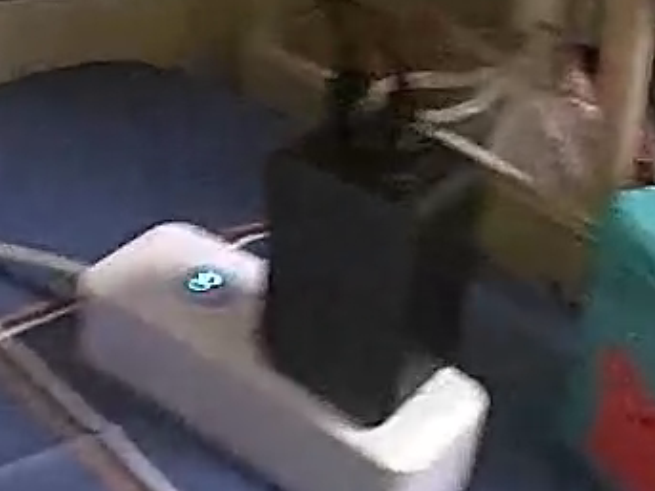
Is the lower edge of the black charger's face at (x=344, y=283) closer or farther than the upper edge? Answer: Farther.
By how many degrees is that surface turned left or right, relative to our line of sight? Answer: Left by 33 deg.
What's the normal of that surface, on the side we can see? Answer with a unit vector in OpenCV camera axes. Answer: (-0.50, 0.41, -0.76)
